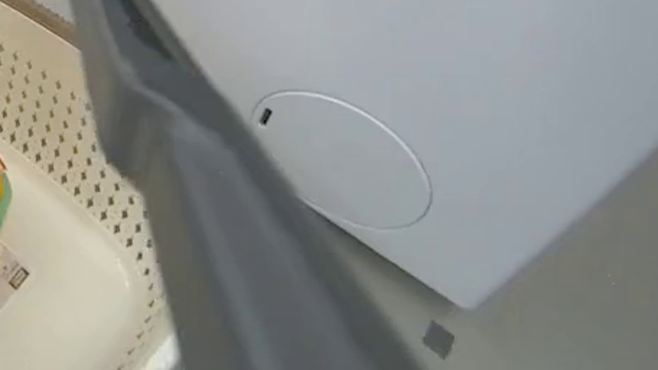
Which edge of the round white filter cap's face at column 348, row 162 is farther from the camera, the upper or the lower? The lower edge.
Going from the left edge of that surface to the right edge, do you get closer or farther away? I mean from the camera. Closer.
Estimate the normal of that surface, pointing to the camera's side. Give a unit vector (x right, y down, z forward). x=-0.40, y=0.67, z=-0.62
